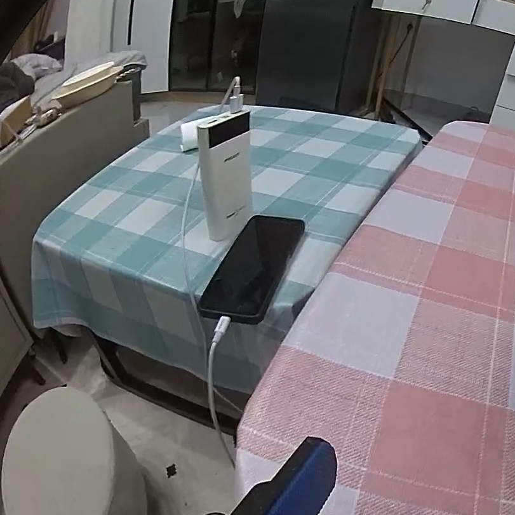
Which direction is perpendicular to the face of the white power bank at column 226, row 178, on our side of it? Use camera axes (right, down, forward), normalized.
(0.68, 0.34, -0.65)

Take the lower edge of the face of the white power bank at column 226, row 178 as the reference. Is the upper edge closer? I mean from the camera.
yes

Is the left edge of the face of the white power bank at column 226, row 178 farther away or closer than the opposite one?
closer

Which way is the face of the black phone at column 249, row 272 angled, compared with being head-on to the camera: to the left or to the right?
left

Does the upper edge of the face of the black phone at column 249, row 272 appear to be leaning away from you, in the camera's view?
yes

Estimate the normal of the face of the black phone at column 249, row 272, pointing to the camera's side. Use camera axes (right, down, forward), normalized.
(-0.13, -0.78, -0.62)

